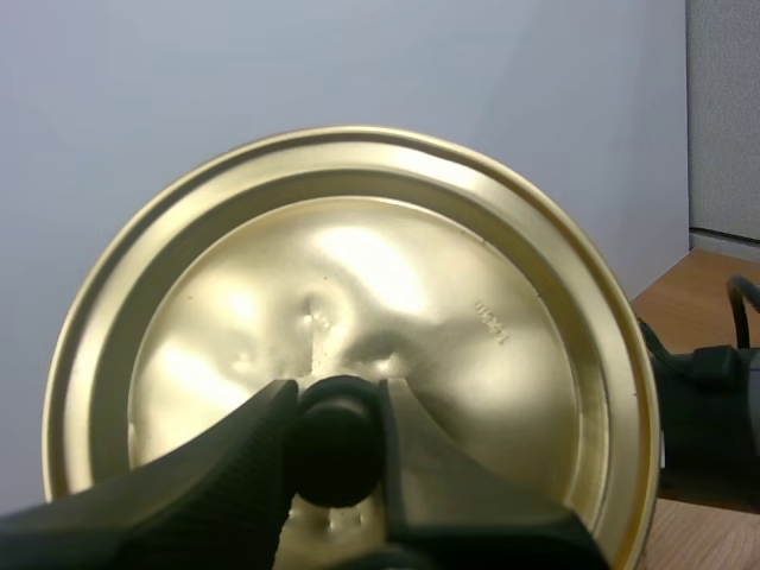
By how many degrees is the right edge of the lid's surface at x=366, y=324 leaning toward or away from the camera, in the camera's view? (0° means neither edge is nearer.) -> 6 degrees toward
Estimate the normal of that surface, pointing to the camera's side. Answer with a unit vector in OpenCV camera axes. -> [-0.07, -0.07, -0.99]
